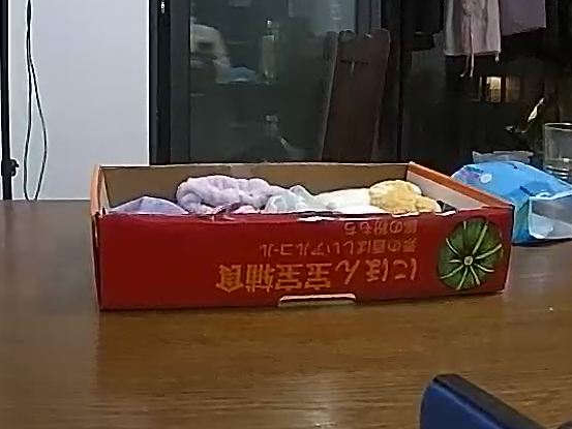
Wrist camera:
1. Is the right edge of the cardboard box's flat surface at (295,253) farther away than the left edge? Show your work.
Normal (right, down, forward): (0.23, 0.24, -0.94)
Result: Yes
